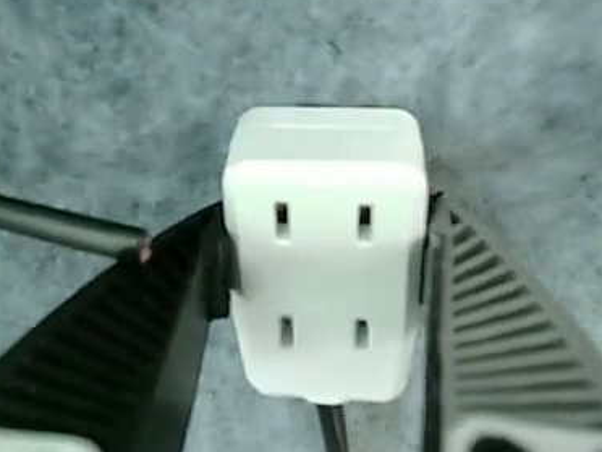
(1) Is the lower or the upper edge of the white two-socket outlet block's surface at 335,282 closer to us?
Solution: Upper.
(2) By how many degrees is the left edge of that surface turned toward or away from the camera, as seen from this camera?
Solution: Away by 3°.
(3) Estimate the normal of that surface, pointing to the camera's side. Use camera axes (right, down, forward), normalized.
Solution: (-0.07, 0.65, -0.76)
